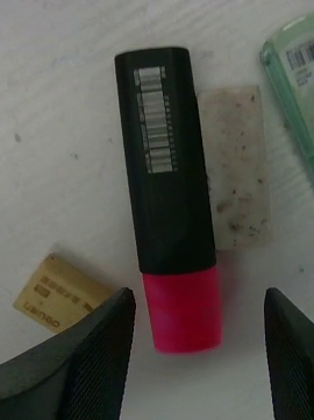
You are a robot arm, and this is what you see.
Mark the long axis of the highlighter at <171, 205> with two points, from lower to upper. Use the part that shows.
<195, 352> and <144, 49>

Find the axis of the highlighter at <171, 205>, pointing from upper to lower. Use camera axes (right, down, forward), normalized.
x=0.17, y=0.98, z=0.13

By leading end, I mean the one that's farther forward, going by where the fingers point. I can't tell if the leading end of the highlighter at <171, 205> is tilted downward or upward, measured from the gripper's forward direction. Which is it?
Up

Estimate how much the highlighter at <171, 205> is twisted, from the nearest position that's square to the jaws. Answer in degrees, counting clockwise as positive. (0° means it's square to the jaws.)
-11

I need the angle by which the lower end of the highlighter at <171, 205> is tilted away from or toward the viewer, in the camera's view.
Away by 8 degrees

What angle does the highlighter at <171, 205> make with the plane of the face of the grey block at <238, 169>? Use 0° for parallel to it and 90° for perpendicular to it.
4 degrees

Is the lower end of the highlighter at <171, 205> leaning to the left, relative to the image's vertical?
No

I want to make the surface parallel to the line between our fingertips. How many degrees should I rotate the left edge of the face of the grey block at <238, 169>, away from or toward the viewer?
Turn it toward the viewer by 1 degree

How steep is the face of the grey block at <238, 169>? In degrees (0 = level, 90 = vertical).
1 degree

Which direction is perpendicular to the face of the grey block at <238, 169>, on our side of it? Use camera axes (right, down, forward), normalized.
x=-0.13, y=0.22, z=-0.97

